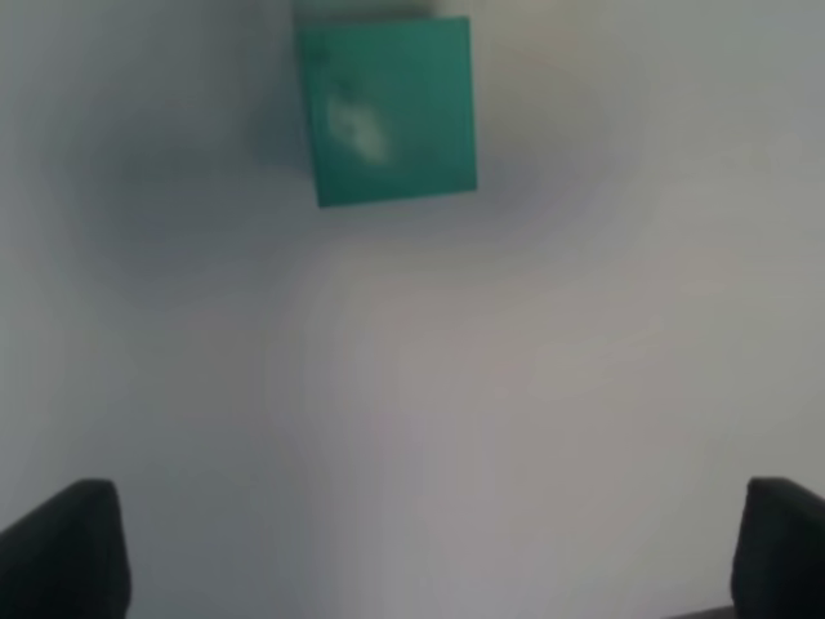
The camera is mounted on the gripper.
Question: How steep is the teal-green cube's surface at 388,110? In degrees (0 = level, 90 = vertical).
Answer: 3°

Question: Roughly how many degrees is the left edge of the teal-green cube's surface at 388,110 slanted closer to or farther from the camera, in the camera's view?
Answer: closer by 8°

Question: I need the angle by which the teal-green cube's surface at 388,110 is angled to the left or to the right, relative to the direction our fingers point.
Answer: right by 10°

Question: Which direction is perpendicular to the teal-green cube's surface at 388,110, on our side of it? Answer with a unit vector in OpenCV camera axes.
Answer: x=0.17, y=0.21, z=-0.96

